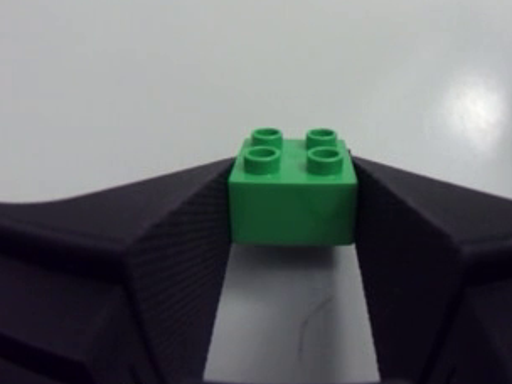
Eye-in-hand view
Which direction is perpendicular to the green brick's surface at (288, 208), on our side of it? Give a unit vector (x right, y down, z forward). (-0.12, 0.49, -0.86)
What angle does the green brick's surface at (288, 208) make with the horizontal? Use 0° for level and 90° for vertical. 49 degrees
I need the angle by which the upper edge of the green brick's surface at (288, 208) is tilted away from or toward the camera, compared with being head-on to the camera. Toward the camera by 32 degrees
